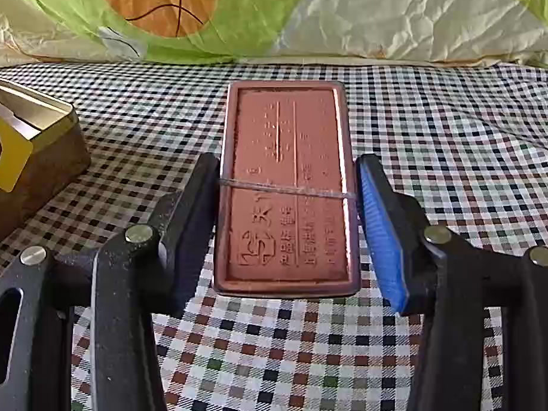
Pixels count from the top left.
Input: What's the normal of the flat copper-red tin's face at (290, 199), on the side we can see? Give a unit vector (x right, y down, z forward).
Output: (-0.04, -0.28, -0.96)
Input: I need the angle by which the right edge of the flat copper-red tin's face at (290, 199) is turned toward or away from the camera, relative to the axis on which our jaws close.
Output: toward by 1°
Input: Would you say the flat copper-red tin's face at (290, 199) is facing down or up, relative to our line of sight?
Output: up
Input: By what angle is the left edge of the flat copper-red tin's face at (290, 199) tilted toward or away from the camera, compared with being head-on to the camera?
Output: 0°
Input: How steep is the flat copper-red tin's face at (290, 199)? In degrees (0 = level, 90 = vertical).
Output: 29°
